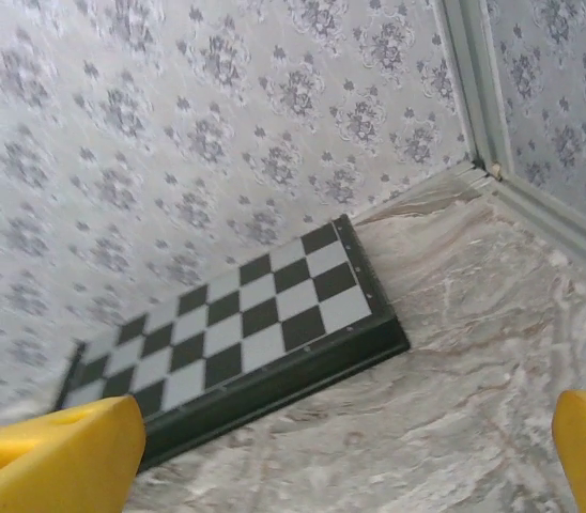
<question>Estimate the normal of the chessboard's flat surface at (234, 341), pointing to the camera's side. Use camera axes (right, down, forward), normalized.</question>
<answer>x=-0.44, y=-0.72, z=-0.54</answer>
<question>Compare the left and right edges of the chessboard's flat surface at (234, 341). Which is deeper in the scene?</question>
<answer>the left edge</answer>
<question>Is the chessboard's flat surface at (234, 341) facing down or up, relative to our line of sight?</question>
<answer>up</answer>
